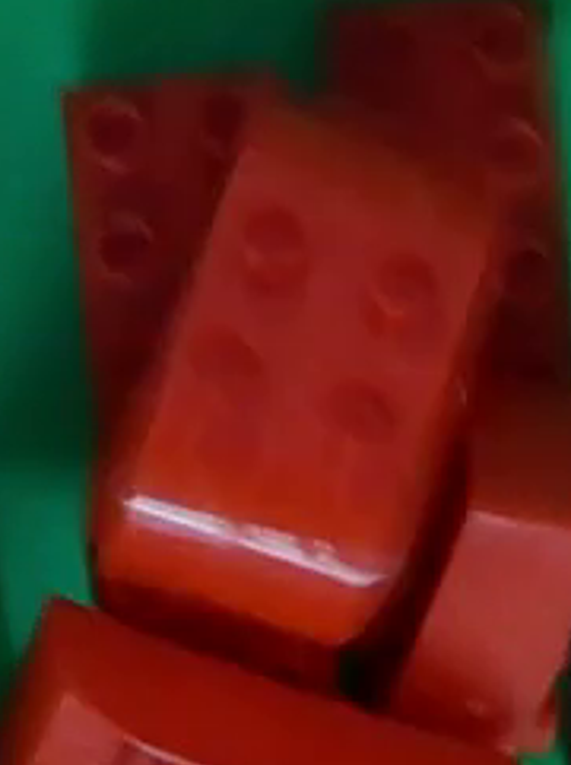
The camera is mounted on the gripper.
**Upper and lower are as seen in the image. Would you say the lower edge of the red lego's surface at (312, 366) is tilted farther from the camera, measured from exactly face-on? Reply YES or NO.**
NO

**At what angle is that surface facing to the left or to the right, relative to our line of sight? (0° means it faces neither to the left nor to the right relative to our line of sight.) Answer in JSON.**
{"direction": "right", "degrees": 12}

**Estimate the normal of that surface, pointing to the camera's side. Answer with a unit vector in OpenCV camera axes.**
[0.19, -0.16, -0.97]

